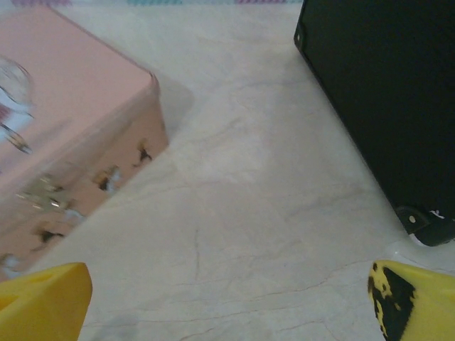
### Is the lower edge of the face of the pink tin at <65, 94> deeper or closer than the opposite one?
Closer.

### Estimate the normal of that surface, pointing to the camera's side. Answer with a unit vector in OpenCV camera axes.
x=0.06, y=-0.51, z=-0.86

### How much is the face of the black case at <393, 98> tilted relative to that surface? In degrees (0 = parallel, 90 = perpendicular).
87°.

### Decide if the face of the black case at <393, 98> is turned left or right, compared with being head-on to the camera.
Left.

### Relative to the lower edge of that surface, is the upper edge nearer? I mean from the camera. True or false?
True.

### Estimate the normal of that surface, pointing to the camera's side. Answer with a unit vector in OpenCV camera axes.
x=-0.97, y=0.21, z=-0.14

